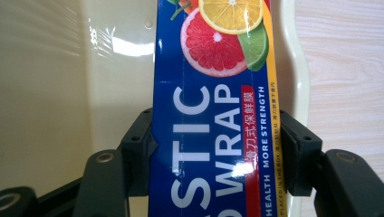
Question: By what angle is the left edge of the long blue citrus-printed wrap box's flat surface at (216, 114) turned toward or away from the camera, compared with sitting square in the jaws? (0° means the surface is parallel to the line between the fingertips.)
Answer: 1 deg toward the camera

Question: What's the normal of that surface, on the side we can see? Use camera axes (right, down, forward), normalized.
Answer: x=0.02, y=-0.15, z=-0.99

